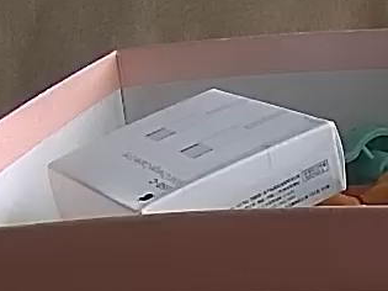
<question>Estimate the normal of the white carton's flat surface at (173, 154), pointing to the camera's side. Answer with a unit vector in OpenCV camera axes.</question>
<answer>[-0.21, -0.90, -0.37]</answer>
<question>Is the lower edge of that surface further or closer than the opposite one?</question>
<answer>Closer.</answer>
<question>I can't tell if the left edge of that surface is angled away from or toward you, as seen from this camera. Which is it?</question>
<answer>Away from me.</answer>
